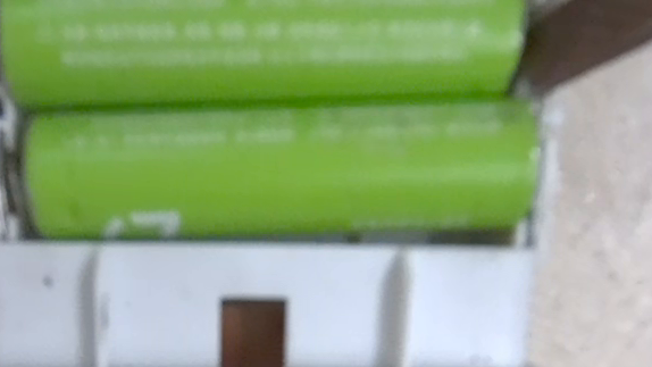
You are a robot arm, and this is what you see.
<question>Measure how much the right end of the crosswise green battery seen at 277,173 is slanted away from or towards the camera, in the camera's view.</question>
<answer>Away by 3 degrees.</answer>
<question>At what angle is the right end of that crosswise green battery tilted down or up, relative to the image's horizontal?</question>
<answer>Up by 2 degrees.</answer>
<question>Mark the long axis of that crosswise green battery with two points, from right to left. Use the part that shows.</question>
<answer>539,165 and 23,181</answer>
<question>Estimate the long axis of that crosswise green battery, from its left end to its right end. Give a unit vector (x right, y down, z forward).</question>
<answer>(0.99, -0.01, 0.11)</answer>
